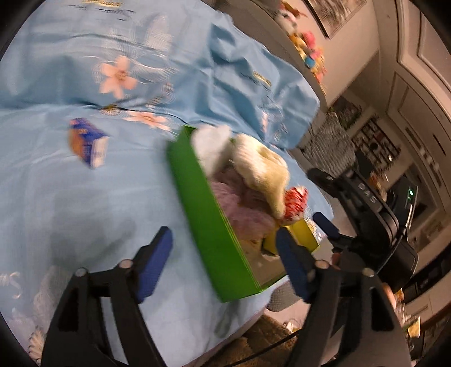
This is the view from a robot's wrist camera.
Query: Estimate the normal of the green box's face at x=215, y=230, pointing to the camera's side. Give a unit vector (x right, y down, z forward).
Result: x=-0.74, y=-0.04, z=-0.67
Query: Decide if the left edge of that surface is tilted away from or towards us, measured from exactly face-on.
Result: away from us
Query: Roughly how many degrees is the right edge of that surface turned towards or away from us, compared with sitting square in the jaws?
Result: towards us by 48 degrees
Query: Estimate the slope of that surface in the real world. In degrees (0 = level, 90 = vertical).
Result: 89 degrees
